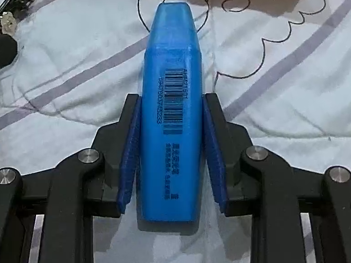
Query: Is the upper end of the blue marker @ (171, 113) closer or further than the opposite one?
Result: Further
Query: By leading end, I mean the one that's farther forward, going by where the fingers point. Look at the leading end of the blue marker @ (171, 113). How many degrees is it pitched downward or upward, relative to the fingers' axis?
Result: Upward by 41°
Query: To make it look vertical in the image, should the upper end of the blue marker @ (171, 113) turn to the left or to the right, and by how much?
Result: Turn it to the left by 1°
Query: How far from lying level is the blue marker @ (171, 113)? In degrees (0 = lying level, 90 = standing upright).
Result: 5°
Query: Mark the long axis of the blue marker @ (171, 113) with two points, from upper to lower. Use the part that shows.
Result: (172, 2) and (169, 221)
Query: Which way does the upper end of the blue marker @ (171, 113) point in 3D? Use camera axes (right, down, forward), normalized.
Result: [0.01, -0.97, 0.24]
